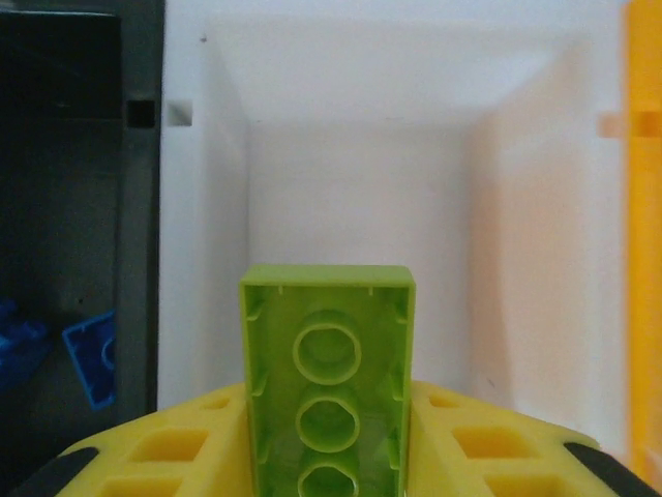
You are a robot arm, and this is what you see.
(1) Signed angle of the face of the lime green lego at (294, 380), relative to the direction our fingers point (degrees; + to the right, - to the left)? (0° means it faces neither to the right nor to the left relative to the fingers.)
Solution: -4
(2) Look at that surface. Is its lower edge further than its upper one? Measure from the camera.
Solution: yep
